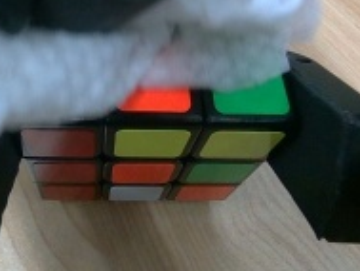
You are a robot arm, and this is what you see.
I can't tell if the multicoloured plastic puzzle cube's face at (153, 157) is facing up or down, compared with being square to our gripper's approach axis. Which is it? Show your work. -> Normal (right, down, forward): x=0.09, y=0.91, z=-0.40
Fingers: x=-0.18, y=-0.46, z=0.87
Result: down
